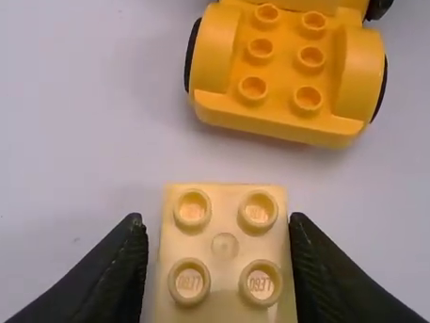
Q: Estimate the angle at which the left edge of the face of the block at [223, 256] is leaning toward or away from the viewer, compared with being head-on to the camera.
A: Toward by 2°
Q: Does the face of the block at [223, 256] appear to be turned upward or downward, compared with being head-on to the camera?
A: Up
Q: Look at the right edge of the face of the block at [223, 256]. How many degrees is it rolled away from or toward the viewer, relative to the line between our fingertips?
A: Away by 1°
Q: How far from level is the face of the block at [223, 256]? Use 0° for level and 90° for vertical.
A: 2°
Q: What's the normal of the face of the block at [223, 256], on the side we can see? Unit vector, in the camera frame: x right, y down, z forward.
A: x=0.02, y=-0.38, z=-0.92
